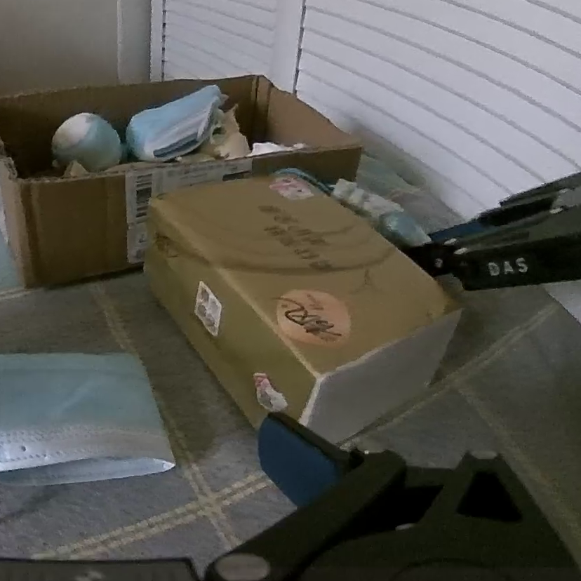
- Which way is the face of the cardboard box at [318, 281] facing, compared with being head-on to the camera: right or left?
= Right
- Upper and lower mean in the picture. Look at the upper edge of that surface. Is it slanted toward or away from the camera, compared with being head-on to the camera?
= Away from the camera
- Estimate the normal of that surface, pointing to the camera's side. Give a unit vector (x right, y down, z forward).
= [0.21, -0.76, -0.61]
